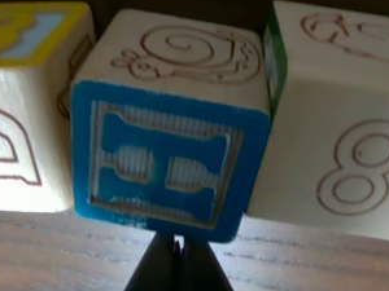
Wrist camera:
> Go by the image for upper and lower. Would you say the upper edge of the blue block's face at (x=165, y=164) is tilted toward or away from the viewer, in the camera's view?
toward the viewer
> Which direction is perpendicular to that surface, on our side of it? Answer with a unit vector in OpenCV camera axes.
[-0.09, 0.59, -0.80]
